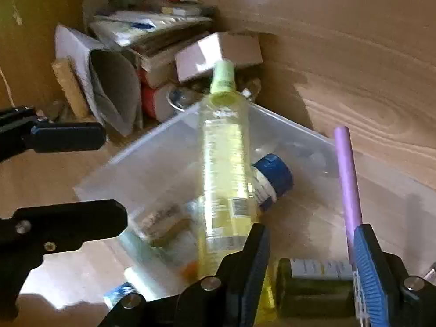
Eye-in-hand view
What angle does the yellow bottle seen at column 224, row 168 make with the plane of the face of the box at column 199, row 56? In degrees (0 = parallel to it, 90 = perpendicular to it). 39 degrees
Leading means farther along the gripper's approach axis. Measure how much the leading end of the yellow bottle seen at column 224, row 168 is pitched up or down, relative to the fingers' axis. 50 degrees up
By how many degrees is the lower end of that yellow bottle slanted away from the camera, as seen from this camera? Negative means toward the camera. -31
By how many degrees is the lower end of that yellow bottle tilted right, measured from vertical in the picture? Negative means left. 0
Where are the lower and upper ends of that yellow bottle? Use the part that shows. column 228, row 277 and column 229, row 60
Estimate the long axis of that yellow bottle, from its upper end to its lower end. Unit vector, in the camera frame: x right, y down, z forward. [-0.02, 0.89, -0.46]
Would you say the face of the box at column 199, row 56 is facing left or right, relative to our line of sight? left
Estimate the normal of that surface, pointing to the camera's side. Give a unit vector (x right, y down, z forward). [-0.66, 0.35, -0.66]
